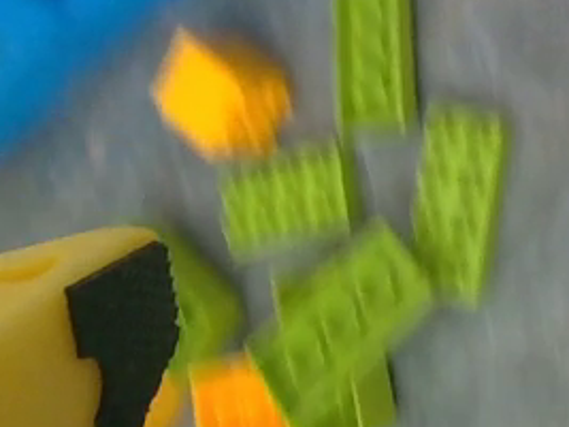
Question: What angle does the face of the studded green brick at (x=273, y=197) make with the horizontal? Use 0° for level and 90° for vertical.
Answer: 2 deg

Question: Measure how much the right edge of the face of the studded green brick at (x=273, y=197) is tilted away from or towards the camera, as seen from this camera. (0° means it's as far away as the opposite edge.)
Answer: 44 deg towards

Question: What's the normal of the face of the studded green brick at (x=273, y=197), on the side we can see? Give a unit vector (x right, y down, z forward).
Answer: [-0.68, 0.11, -0.73]

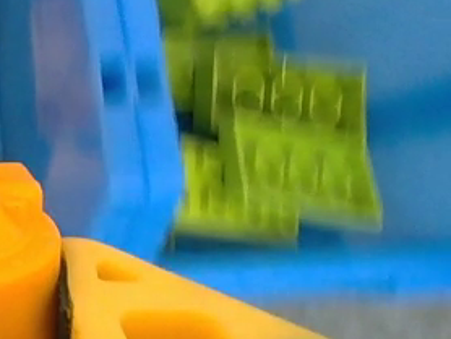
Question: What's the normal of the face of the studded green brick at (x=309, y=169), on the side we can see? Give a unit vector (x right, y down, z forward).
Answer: [0.61, -0.21, -0.76]

